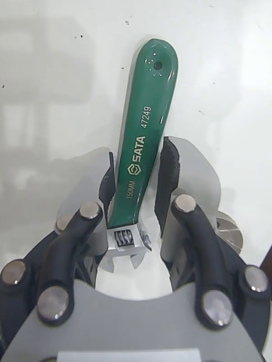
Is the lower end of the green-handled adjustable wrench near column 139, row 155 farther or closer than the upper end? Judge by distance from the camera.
farther
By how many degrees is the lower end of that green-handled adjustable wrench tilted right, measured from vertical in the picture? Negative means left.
-11
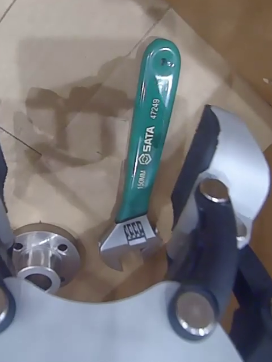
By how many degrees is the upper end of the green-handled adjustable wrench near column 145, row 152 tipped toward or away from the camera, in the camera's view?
32 deg toward
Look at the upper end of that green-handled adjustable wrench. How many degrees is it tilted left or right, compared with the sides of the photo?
9 deg right
